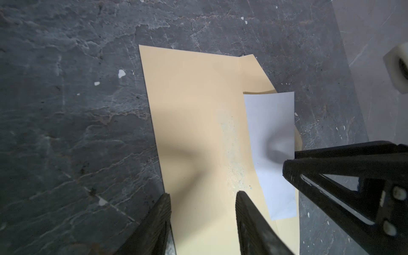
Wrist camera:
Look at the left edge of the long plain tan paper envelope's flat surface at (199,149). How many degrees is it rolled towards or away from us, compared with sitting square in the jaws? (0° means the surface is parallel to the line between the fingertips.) 30 degrees towards us.
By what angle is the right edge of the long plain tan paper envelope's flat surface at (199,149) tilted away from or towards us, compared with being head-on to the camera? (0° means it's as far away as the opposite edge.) 29 degrees away from us.
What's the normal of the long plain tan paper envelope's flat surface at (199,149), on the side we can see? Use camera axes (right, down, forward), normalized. [0.51, -0.14, -0.85]
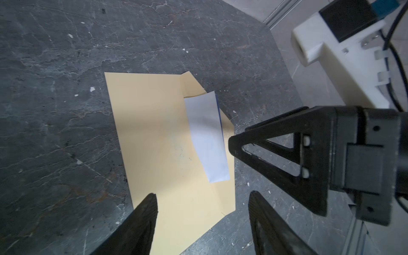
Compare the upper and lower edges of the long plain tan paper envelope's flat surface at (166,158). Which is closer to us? The lower edge.
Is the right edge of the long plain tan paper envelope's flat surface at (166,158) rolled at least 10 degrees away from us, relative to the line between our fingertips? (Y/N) Y
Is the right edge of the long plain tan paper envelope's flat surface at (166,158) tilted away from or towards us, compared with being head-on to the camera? Away from us.
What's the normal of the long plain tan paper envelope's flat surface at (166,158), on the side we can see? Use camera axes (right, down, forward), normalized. [0.54, -0.31, -0.78]
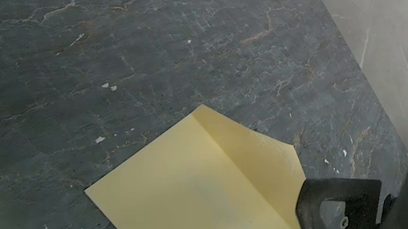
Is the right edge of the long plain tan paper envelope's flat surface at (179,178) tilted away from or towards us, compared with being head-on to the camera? Away from us.
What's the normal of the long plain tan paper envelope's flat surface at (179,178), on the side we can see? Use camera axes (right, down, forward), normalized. [0.54, -0.51, -0.67]
